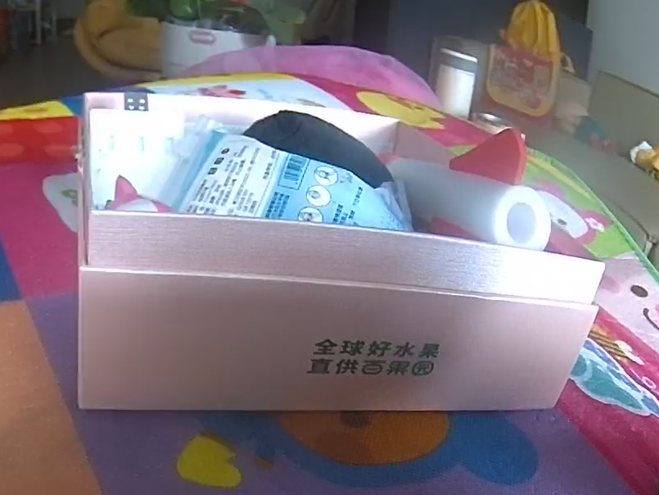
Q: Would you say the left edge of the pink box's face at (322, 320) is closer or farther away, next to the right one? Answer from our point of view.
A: Closer.
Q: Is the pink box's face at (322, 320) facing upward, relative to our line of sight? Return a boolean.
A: False
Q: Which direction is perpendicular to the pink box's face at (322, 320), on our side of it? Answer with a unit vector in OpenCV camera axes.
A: (0.33, 0.43, -0.84)
